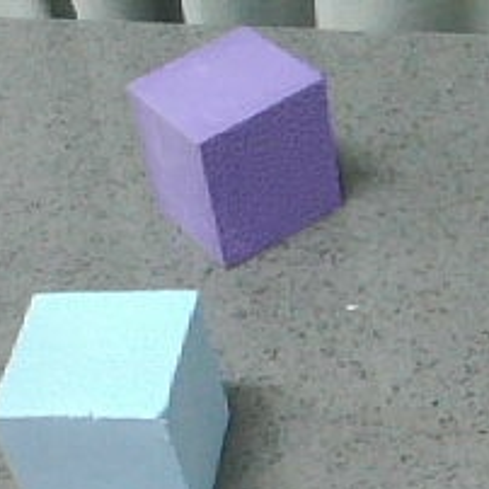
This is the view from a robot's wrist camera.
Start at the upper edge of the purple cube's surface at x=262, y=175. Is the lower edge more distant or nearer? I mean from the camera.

More distant.

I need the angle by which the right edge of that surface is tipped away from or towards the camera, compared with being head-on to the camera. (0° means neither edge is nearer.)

37 deg away from the camera.

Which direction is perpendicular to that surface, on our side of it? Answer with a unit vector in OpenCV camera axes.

[0.55, 0.42, -0.72]

